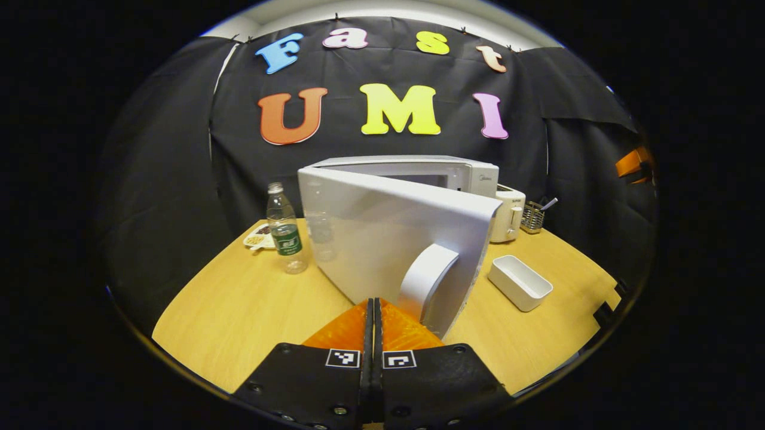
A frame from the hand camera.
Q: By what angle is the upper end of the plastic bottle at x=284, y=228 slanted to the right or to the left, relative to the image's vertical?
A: 14 degrees left
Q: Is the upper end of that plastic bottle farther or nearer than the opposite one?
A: nearer
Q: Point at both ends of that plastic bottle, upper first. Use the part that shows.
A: x=274, y=182 and x=298, y=273
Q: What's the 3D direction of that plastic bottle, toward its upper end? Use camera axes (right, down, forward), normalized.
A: [-0.09, -0.97, -0.24]
